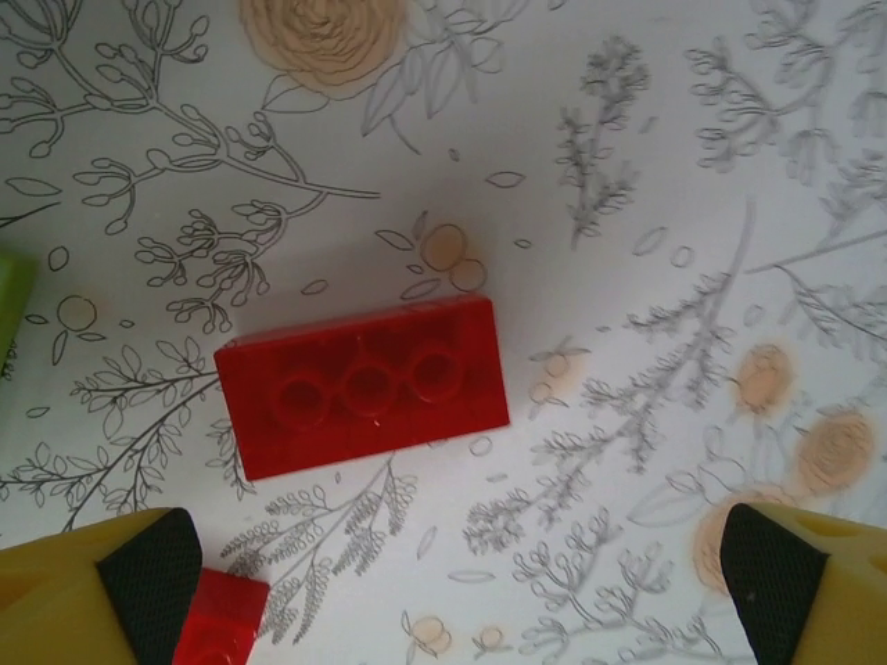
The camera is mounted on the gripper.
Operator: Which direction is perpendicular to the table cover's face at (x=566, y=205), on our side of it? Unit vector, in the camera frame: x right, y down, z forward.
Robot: (0.14, 0.18, -0.97)
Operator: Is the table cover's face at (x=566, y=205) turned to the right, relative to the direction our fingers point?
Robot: yes
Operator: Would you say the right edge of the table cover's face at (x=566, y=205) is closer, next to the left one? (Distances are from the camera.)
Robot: no
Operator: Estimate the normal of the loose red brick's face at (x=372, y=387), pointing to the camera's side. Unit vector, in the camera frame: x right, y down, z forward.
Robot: (0.13, 0.16, -0.98)
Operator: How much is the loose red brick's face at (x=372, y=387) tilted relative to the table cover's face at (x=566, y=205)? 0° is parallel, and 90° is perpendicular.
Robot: 1 deg
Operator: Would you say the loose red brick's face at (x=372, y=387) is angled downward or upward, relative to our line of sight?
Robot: downward
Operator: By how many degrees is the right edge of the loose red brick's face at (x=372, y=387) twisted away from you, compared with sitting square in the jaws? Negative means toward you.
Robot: 9
